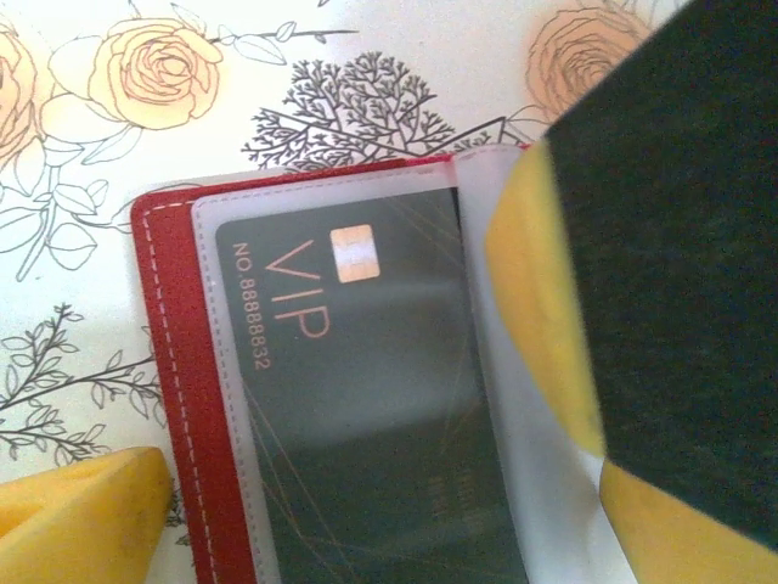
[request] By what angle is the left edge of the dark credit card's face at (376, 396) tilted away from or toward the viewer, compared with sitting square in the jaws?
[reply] 10° toward
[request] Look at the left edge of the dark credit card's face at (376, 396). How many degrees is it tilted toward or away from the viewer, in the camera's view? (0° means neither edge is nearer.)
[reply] 7° toward
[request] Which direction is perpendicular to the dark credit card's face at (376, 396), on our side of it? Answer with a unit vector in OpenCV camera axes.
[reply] x=0.15, y=-0.08, z=-0.98
